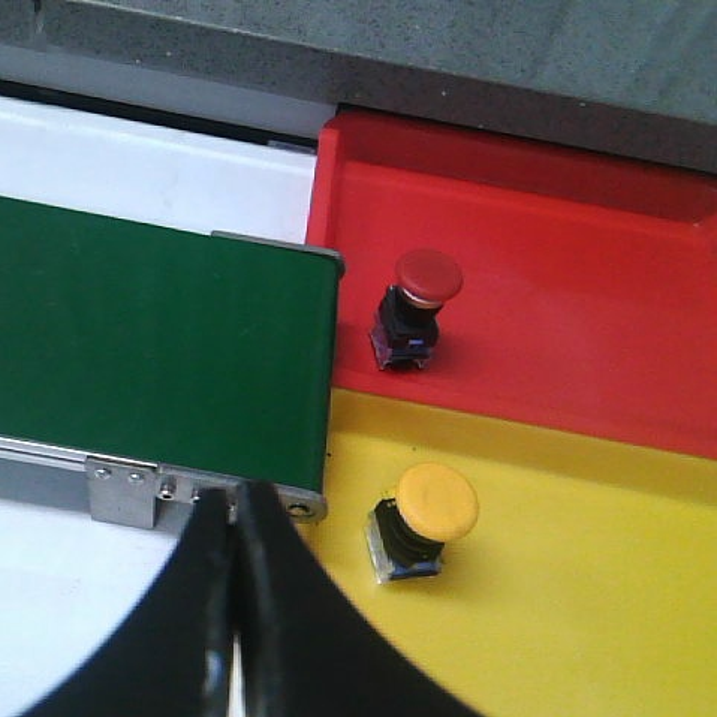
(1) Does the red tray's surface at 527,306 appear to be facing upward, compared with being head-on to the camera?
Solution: Yes.
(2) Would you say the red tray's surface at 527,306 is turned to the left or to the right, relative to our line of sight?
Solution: To the right.
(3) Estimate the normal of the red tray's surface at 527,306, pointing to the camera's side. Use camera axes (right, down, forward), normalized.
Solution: x=0.24, y=-0.56, z=-0.79
